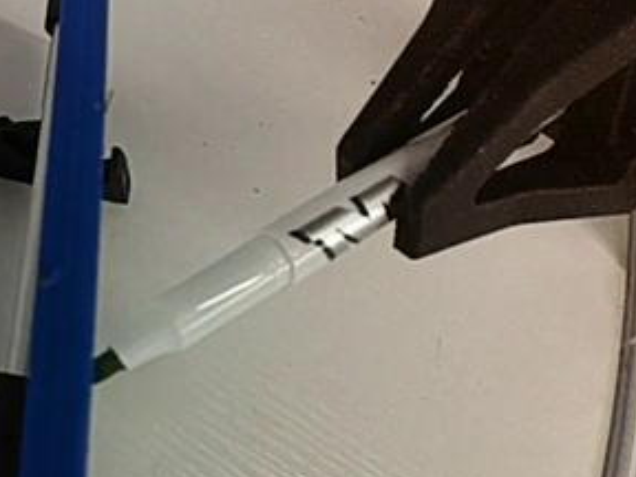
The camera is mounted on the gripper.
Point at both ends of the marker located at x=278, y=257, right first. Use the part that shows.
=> x=461, y=132 and x=93, y=379
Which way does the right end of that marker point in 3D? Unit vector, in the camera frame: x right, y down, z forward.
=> [0.70, -0.47, 0.53]
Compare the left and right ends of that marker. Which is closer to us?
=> left
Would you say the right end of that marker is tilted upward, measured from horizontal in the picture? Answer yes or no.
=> yes
